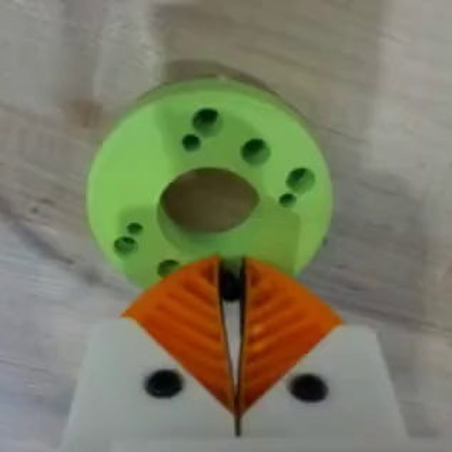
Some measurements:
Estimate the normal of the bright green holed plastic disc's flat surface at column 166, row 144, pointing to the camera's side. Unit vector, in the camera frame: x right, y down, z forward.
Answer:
[0.02, 0.49, -0.87]
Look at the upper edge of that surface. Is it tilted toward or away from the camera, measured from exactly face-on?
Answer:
Toward the camera
